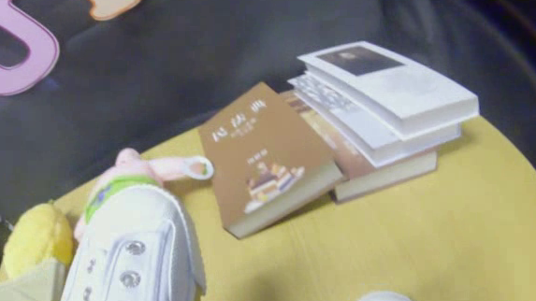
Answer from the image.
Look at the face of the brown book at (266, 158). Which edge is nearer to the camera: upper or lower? The lower edge.
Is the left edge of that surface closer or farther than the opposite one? Farther.
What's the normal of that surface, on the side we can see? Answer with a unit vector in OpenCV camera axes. (-0.54, -0.62, -0.57)
